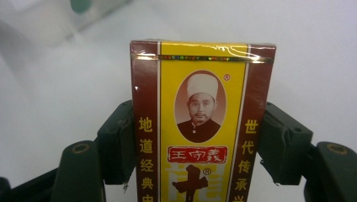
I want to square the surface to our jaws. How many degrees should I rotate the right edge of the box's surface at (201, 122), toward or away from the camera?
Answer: 0 deg
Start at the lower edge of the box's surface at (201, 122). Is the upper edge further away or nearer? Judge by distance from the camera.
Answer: nearer
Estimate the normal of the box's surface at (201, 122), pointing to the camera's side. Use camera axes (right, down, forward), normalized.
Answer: x=0.01, y=0.27, z=-0.96
